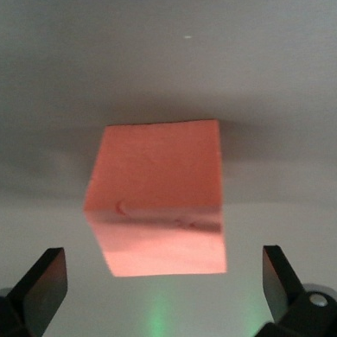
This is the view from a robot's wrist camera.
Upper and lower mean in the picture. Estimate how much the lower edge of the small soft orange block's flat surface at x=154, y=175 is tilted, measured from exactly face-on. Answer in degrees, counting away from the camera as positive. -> -46
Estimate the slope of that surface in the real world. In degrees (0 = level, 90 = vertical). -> 88 deg
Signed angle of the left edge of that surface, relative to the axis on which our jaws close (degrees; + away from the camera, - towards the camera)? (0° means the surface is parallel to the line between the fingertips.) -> 5
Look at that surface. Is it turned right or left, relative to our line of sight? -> Left
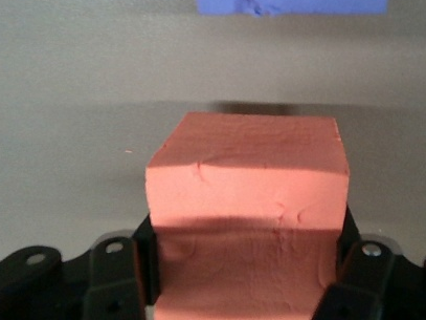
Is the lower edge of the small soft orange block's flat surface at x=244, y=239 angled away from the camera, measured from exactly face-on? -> Yes
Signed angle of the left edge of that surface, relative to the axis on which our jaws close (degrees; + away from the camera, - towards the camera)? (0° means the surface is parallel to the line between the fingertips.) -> -1
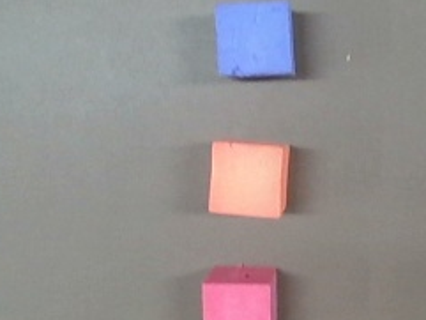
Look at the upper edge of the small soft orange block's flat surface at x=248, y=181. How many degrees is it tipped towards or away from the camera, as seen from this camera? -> 5 deg towards
